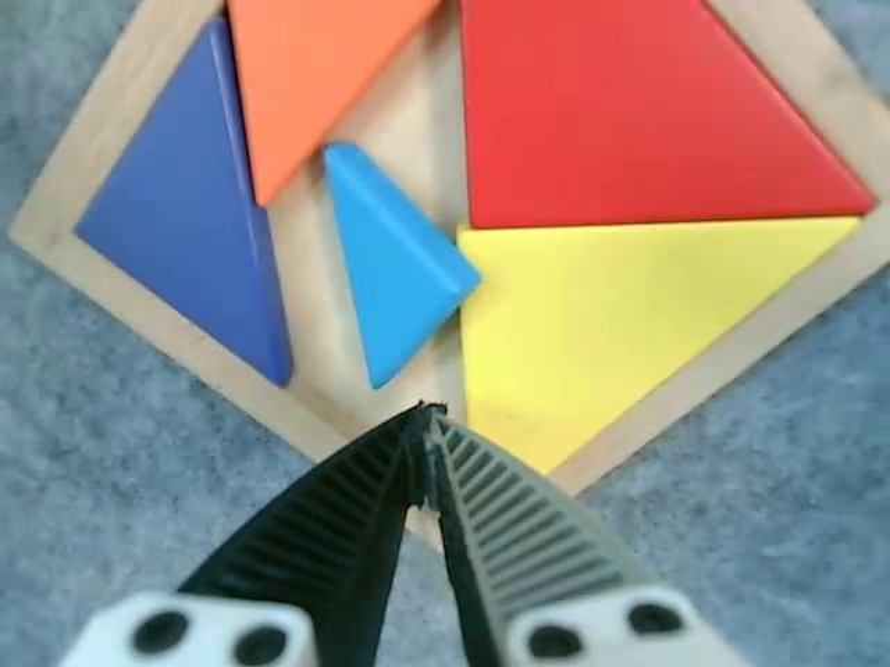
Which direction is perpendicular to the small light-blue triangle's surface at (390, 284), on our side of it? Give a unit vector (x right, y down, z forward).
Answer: (-0.49, 0.43, -0.76)
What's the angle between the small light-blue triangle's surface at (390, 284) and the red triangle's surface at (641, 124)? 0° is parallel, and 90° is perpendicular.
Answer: 26 deg
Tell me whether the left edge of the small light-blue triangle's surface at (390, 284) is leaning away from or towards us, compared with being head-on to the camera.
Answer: away
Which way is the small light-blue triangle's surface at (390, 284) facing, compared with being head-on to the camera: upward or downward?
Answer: down
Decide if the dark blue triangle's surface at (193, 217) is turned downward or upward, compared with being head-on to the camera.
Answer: down
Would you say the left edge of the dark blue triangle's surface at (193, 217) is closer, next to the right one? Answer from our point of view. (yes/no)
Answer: no
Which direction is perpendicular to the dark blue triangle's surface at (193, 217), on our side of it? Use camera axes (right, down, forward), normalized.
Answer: (-0.08, 0.42, -0.90)
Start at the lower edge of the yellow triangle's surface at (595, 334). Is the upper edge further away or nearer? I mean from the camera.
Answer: nearer
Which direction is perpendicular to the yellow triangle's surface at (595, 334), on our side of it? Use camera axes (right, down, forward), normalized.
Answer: (-0.06, 0.44, -0.90)
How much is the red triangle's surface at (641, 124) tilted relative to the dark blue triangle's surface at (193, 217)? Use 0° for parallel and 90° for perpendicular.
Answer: 1 deg
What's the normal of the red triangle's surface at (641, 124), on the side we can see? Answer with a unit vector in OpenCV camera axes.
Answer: (-0.06, 0.42, -0.91)
